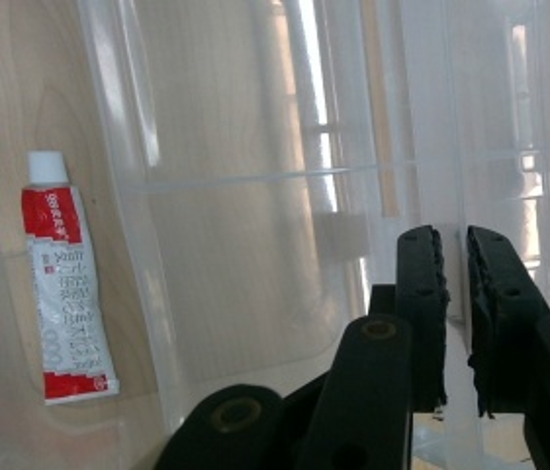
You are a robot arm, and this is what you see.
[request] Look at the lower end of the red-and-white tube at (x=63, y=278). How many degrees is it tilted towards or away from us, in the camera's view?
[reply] 10 deg away.
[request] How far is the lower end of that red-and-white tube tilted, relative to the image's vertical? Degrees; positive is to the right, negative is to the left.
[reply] 8
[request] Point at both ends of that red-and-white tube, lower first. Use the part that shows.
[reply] (x=82, y=404) and (x=44, y=151)
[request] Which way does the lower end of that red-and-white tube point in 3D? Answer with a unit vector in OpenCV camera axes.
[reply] x=0.07, y=0.99, z=0.12
